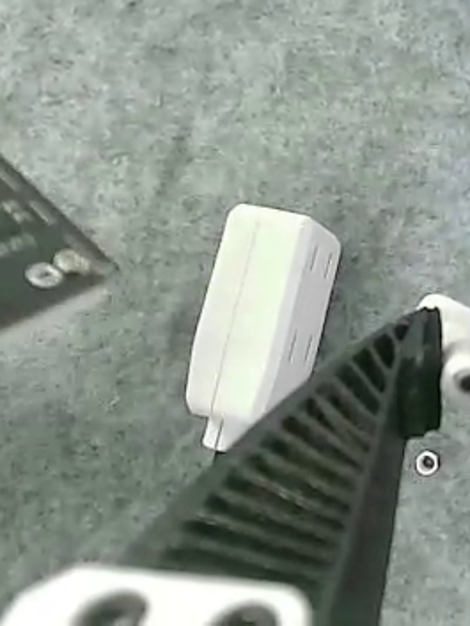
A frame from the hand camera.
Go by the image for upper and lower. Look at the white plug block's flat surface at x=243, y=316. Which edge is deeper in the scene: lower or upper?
Upper.
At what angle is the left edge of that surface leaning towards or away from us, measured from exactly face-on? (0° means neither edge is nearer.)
26° away.
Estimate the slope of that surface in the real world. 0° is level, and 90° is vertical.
4°.
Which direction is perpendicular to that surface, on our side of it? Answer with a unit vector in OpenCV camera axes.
(-0.44, -0.16, -0.88)
